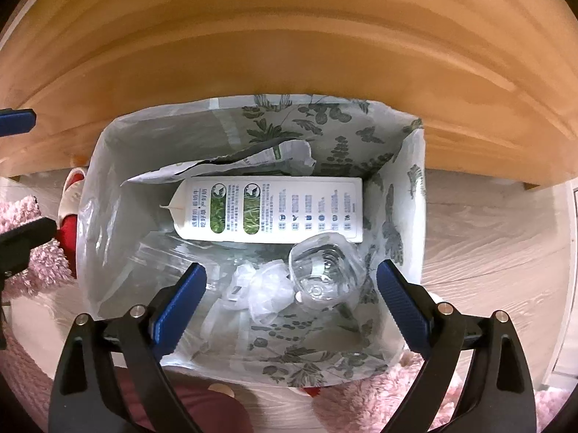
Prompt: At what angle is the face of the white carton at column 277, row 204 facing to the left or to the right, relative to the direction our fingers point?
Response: 1° to the left.

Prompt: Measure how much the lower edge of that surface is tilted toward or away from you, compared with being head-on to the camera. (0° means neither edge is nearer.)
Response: 8° toward me.

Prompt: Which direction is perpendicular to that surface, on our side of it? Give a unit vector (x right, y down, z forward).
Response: (-0.03, -0.08, -1.00)

